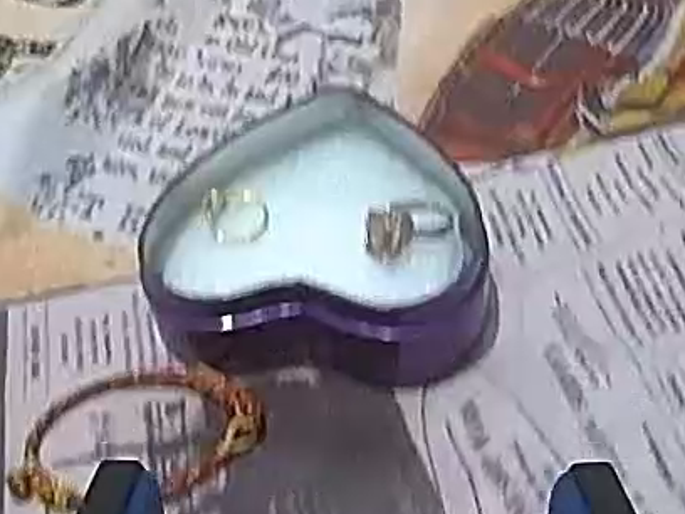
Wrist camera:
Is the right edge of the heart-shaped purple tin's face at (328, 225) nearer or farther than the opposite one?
nearer
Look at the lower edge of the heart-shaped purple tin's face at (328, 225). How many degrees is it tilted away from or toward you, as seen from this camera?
toward by 46°
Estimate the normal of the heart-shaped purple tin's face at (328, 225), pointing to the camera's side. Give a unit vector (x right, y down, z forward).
[-0.12, -0.70, -0.71]
